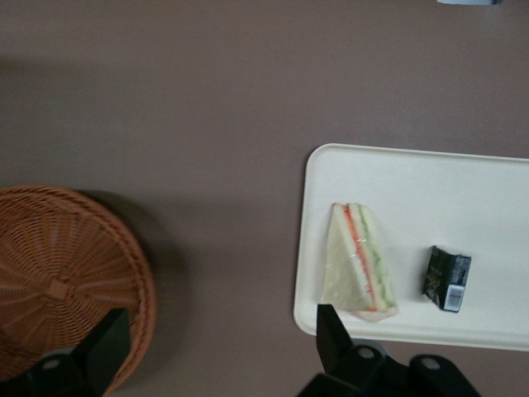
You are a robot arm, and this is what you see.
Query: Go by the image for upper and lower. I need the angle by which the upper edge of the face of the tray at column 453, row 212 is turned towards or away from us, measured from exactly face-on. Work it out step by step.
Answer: Normal (right, down, forward): [-0.02, 0.08, -1.00]
Result: Towards by 8 degrees
